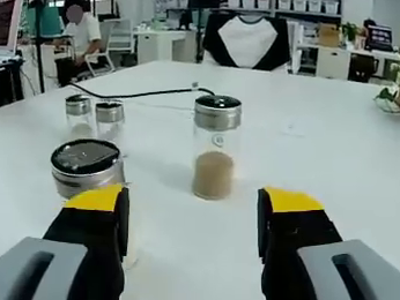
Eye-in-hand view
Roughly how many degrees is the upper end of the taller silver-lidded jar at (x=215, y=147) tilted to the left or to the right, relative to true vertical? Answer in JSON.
{"direction": "none", "degrees": 0}

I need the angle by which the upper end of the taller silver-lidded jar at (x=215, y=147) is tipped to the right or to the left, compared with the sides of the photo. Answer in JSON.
{"direction": "right", "degrees": 3}

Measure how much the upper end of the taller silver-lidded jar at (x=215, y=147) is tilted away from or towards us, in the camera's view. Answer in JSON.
{"direction": "towards", "degrees": 31}

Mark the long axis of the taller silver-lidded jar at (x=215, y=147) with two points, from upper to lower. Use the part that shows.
(x=218, y=95) and (x=212, y=199)

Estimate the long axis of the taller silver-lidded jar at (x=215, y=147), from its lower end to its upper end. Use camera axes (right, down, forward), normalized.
(0.02, -0.87, -0.50)

